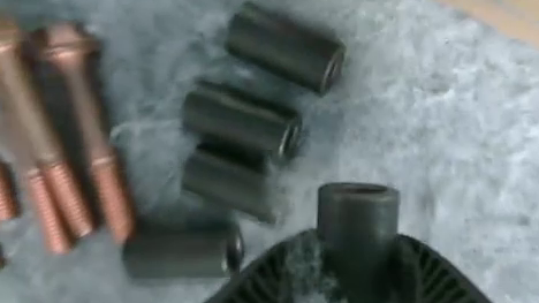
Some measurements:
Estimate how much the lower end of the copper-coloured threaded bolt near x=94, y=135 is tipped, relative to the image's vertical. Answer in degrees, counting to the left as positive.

-17

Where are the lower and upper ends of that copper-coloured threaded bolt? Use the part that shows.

x=127, y=241 and x=60, y=23

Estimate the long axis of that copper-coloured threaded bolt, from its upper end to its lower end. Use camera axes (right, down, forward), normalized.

(0.25, 0.96, 0.08)

